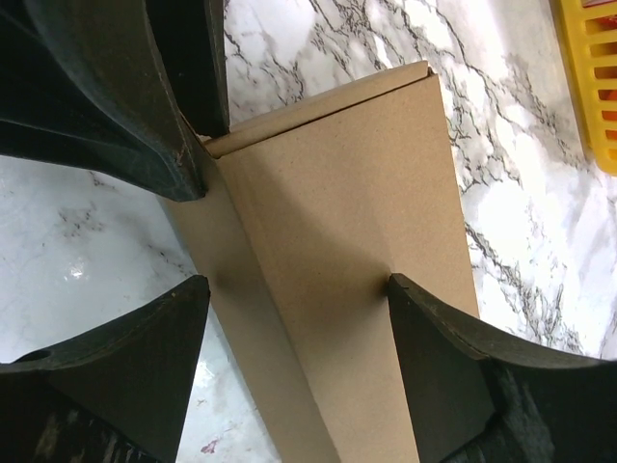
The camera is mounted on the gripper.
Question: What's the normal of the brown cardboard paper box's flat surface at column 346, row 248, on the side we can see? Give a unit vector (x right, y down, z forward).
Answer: (0.48, 0.17, -0.86)

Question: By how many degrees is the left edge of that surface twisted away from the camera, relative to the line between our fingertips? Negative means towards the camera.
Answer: -29

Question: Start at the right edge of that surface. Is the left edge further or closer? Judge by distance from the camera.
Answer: closer

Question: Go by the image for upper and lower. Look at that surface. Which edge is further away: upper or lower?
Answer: the lower edge

